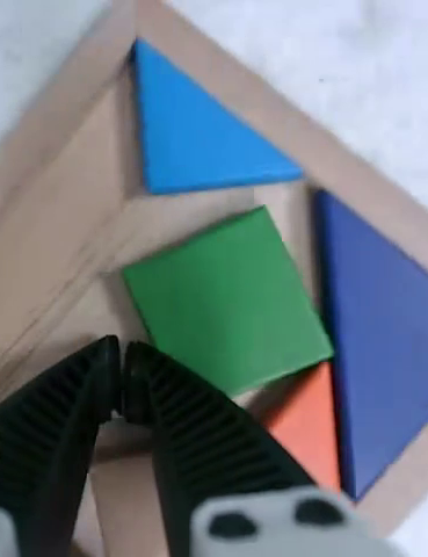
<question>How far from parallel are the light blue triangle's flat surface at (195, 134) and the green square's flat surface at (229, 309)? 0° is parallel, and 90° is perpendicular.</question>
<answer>0°</answer>
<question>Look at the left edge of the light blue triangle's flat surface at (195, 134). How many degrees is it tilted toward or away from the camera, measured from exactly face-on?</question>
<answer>toward by 1°</answer>
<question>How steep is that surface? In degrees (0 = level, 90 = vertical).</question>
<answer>2°</answer>
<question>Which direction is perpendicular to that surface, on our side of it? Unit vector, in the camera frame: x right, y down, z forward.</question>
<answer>[0.06, 0.02, -1.00]</answer>
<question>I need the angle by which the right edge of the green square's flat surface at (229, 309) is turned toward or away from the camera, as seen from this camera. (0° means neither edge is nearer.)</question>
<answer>away by 5°</answer>
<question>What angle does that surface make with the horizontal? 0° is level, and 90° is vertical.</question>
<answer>2°</answer>
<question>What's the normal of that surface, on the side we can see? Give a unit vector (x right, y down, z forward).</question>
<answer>[0.05, 0.02, -1.00]</answer>
